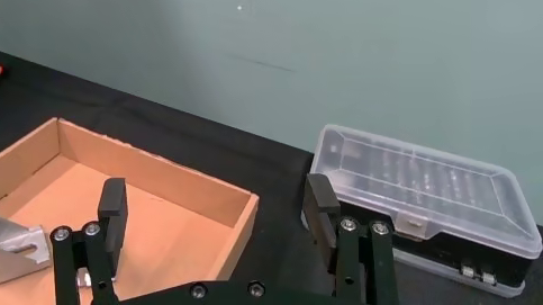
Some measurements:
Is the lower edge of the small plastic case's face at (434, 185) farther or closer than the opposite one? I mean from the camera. closer
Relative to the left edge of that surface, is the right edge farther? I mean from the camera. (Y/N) Y
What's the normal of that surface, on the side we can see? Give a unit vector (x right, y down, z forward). (0.14, -0.78, -0.61)
